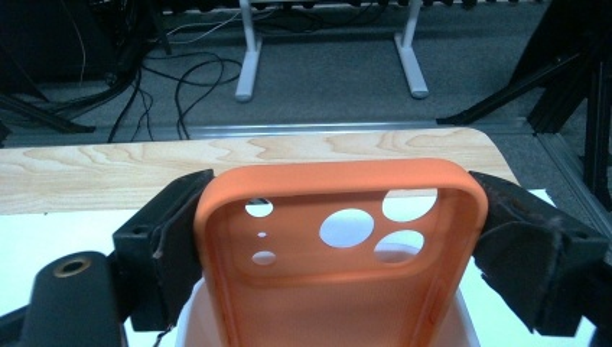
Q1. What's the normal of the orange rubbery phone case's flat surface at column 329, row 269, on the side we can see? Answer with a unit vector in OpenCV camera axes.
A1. x=0.07, y=0.48, z=-0.88

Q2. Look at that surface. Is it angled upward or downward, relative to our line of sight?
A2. down

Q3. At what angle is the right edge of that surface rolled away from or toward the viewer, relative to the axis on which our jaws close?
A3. away by 3°

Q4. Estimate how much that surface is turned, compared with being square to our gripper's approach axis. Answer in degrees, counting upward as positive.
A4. -11

